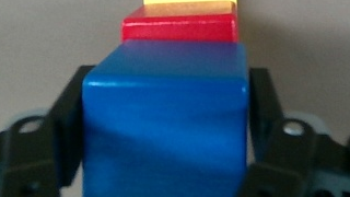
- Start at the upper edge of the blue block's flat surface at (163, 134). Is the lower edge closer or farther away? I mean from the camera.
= Farther away
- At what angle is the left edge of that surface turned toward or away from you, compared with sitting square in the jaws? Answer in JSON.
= {"direction": "away", "degrees": 1}
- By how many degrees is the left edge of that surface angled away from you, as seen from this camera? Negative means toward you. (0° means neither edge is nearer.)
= 7
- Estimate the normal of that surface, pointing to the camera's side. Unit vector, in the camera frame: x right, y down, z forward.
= [-0.08, 0.38, -0.92]
